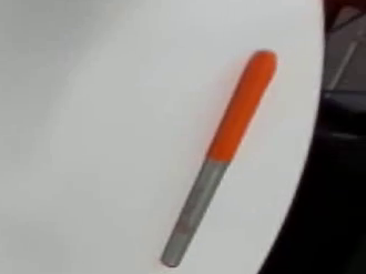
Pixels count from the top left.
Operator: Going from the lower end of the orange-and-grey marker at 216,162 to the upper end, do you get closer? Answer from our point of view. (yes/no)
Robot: yes
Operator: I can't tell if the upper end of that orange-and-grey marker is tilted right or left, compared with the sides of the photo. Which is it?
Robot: right
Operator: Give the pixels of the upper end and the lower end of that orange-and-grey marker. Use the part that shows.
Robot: 270,51 and 167,266
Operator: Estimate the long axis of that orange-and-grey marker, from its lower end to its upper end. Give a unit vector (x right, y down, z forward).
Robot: (0.32, -0.90, -0.29)
